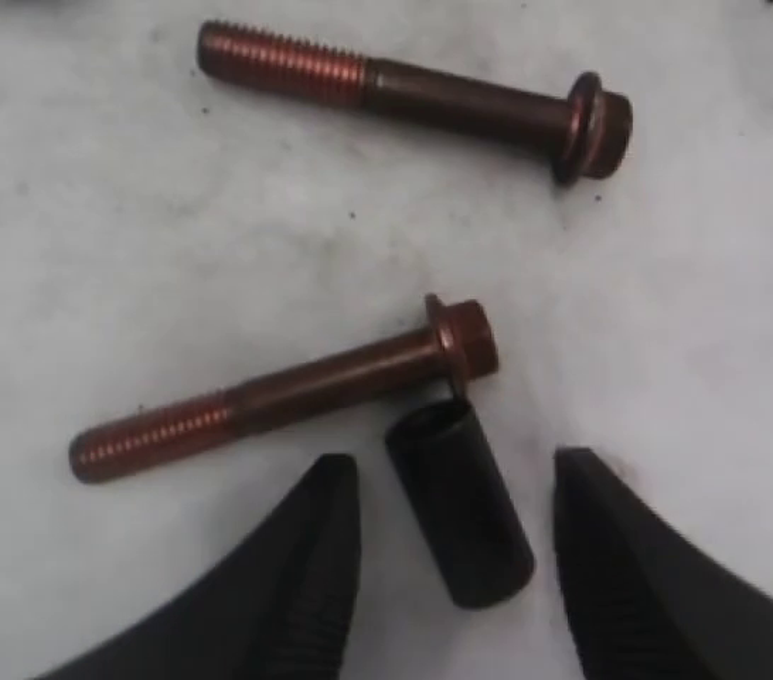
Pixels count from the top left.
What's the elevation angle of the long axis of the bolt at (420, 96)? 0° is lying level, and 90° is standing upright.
5 degrees
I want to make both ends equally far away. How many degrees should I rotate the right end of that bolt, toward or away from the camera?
turn it toward the camera by 2 degrees
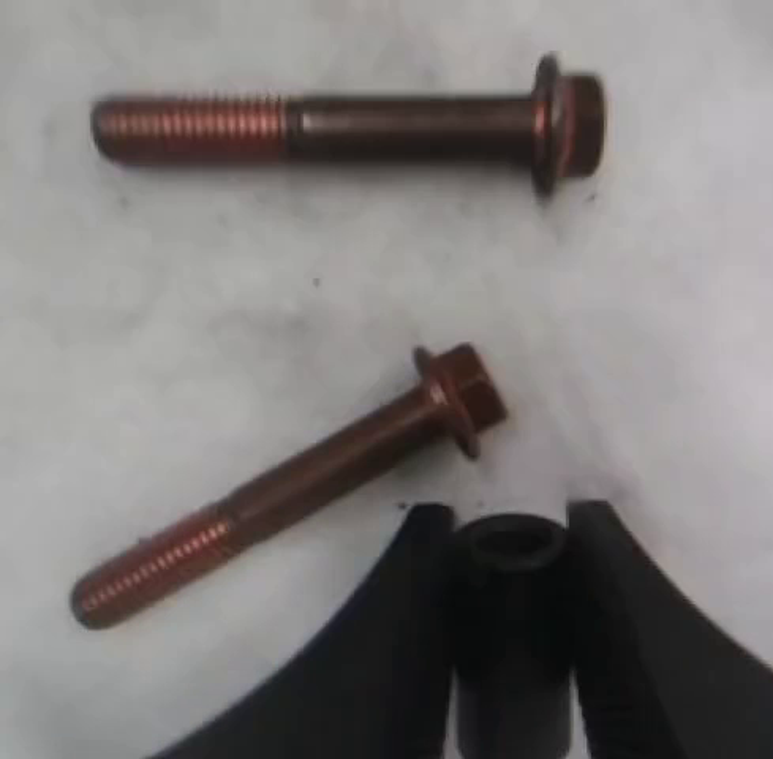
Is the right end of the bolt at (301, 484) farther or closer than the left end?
closer
